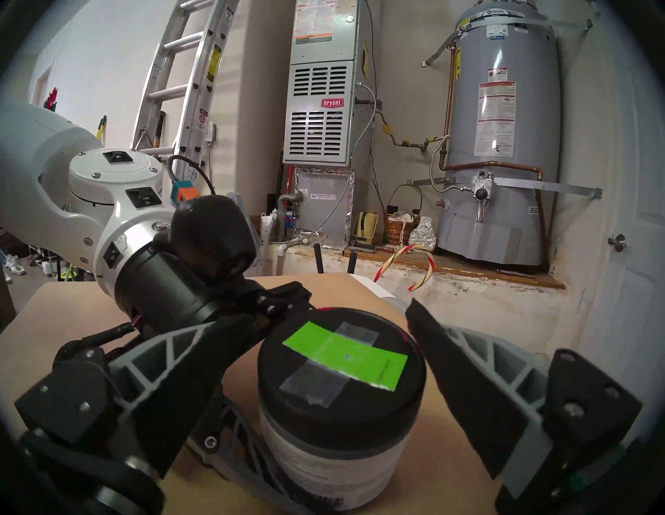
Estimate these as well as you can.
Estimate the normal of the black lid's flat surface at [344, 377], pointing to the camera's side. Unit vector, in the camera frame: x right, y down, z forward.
[0.05, -0.91, -0.41]

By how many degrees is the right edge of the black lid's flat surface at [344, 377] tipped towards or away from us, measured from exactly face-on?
away from us by 5°

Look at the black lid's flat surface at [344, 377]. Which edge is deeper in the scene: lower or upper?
the upper edge

